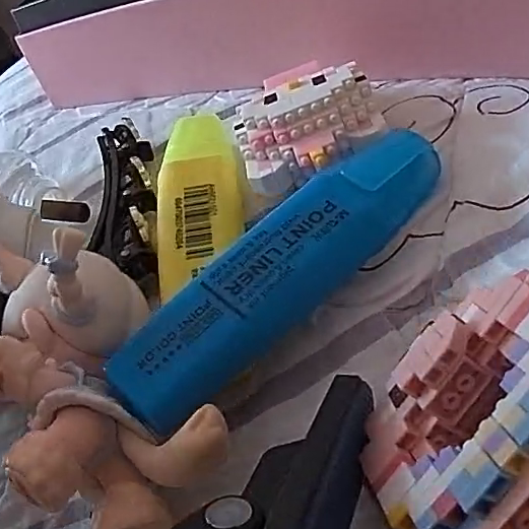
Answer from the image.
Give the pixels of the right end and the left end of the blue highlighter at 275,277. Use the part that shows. 434,148 and 122,410
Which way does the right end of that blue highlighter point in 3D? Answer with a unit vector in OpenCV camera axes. (0.71, -0.57, 0.41)
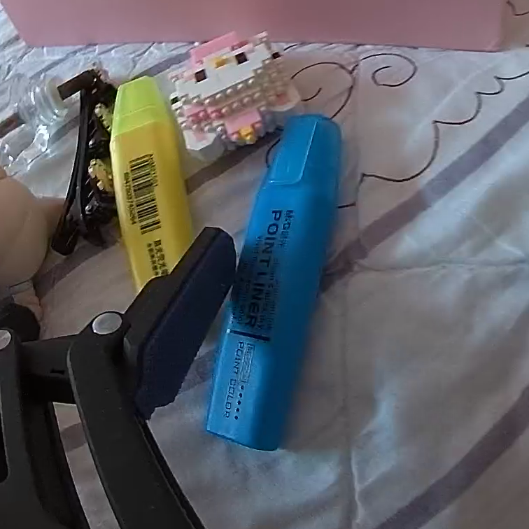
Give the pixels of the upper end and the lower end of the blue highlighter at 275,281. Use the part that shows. 318,115 and 241,445
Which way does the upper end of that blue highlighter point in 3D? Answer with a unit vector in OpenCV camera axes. (0.25, -0.93, 0.25)
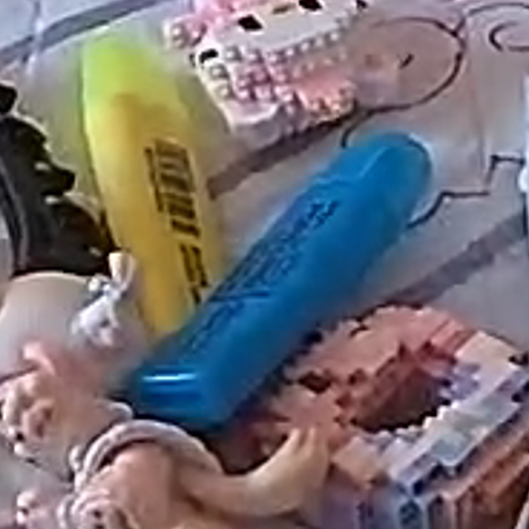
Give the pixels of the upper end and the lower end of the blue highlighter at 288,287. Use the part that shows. 415,136 and 157,434
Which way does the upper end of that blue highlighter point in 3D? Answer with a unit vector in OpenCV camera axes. (0.45, -0.53, 0.71)
